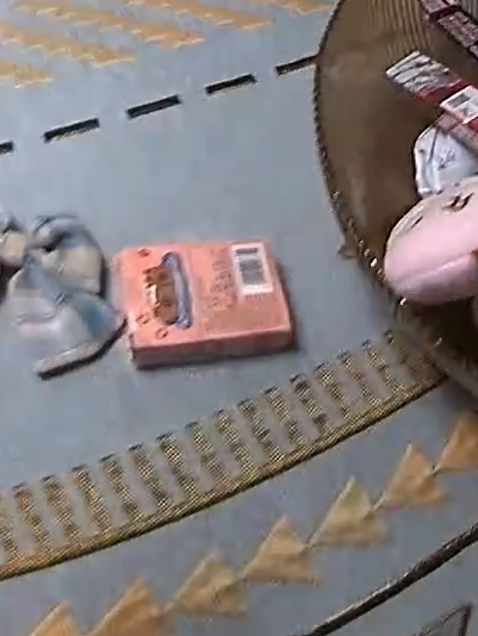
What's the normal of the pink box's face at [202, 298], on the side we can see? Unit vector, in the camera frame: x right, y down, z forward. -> (0.16, -0.40, -0.90)
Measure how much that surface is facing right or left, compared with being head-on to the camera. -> 7 degrees right
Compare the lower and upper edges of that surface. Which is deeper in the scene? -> upper
